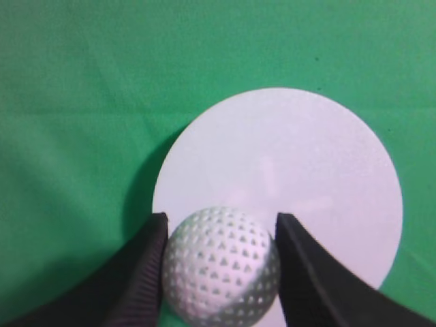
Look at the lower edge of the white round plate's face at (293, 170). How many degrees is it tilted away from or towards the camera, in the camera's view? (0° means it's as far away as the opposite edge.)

3 deg away

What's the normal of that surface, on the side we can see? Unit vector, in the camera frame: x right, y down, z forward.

(-0.06, 0.04, -1.00)

